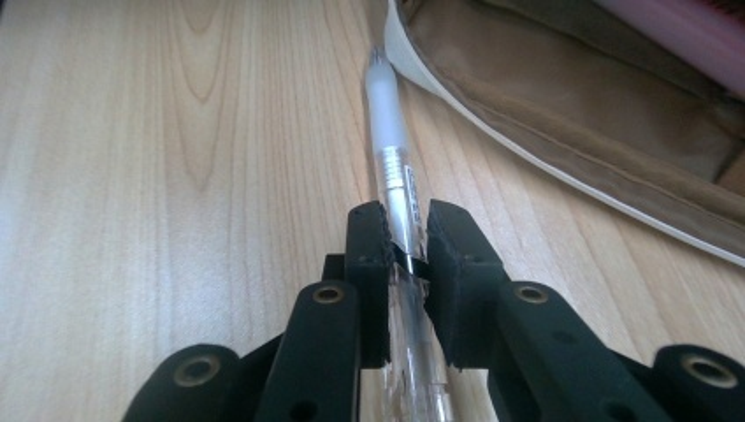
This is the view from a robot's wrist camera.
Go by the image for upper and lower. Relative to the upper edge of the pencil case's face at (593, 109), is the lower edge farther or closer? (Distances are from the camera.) closer
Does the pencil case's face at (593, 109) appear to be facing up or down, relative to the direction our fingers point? up
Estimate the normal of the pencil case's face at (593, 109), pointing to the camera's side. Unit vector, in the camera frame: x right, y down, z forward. (-0.10, -0.37, -0.92)
